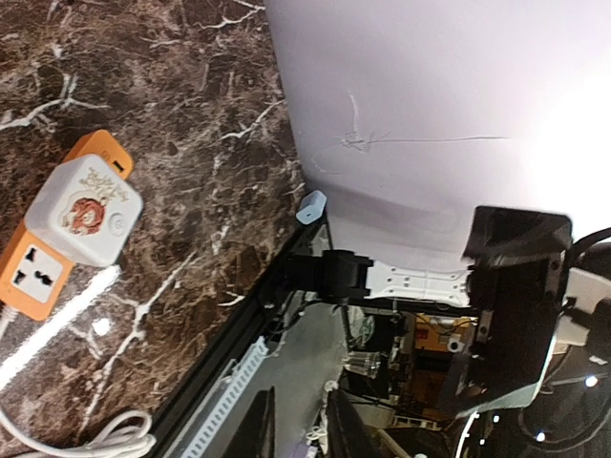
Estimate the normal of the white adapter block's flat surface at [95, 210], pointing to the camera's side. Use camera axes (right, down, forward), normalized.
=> [0.91, 0.02, -0.42]
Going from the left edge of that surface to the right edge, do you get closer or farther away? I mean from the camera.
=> Farther away.
